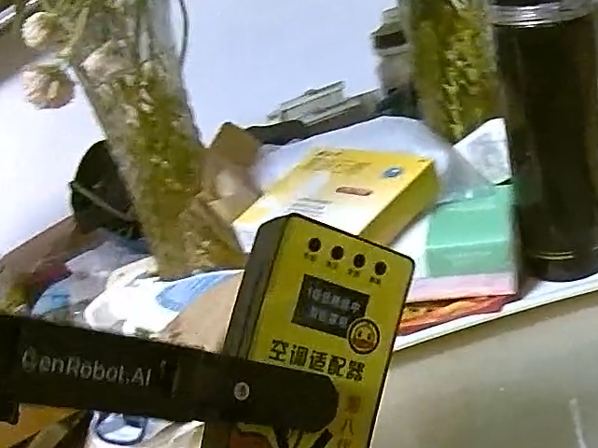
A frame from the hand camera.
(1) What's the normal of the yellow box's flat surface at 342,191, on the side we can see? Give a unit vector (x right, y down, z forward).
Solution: (-0.33, -0.79, -0.52)
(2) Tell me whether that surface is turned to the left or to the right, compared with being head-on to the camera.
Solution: To the left
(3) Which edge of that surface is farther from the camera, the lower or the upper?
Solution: The upper edge
